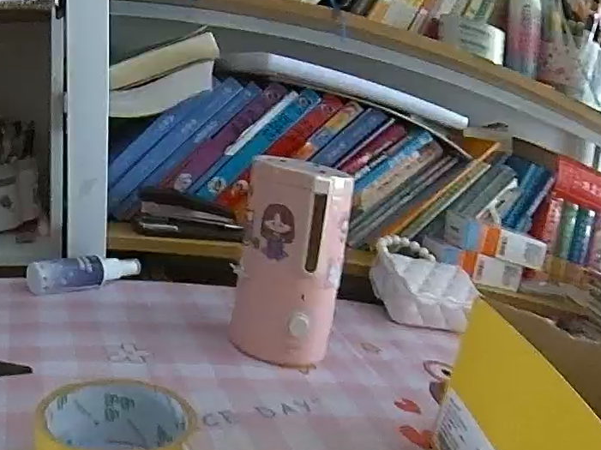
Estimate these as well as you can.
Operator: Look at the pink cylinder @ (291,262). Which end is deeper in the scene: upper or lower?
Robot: the lower end
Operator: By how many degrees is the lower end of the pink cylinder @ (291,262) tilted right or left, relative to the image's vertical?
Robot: left by 8 deg
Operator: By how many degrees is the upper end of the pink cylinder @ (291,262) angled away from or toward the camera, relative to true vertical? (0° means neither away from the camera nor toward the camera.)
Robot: 0 deg
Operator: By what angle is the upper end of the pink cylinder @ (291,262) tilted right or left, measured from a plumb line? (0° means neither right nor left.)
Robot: left by 1 deg
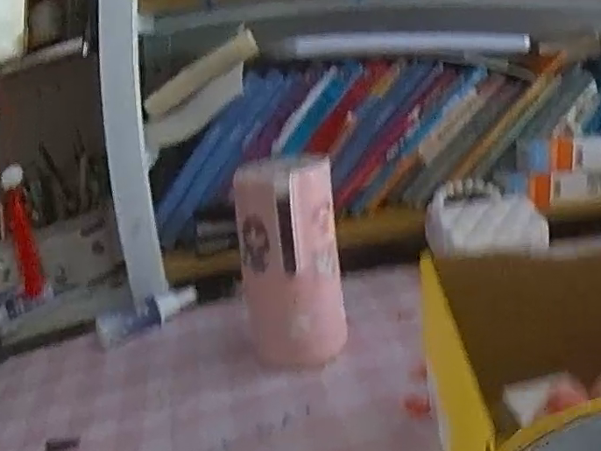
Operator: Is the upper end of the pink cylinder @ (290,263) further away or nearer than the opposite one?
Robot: nearer
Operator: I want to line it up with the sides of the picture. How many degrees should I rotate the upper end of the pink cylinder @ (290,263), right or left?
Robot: turn it right by 7 deg
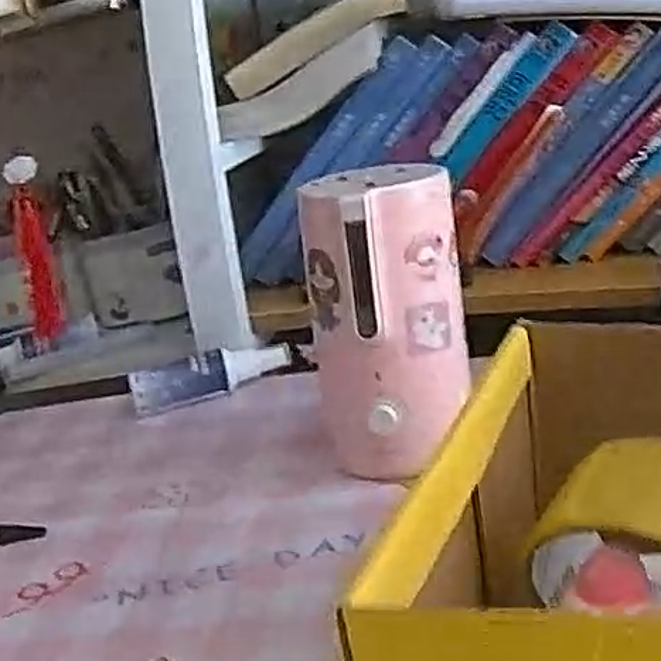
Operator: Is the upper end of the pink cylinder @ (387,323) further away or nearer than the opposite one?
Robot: nearer
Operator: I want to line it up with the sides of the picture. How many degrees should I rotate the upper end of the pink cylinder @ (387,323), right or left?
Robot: turn it right by 6 deg
